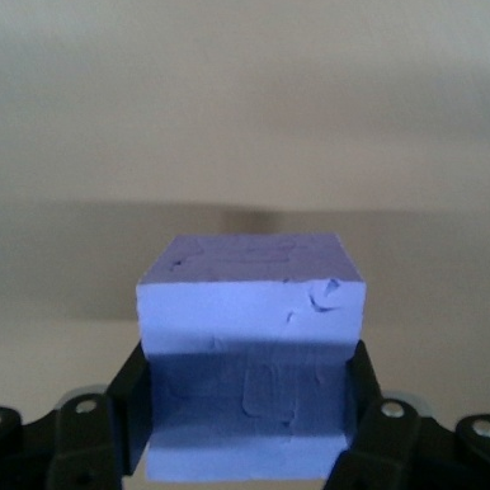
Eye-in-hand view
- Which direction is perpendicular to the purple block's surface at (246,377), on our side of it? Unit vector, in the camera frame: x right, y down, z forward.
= x=-0.02, y=0.24, z=-0.97
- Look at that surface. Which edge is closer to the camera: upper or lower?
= Upper
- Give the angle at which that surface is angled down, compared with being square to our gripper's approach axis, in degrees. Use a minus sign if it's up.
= 3
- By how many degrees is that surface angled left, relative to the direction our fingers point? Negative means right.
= -3
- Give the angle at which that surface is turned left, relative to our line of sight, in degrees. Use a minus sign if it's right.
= 1
